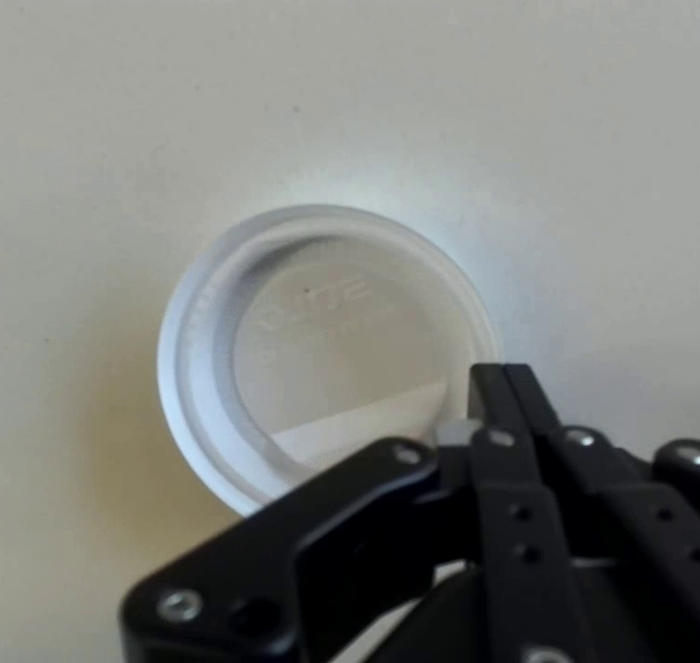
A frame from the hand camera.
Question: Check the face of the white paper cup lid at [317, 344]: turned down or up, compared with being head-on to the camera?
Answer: down

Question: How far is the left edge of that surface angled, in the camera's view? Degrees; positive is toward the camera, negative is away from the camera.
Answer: -5

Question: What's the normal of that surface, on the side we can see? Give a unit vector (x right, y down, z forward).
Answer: x=-0.04, y=0.29, z=-0.95

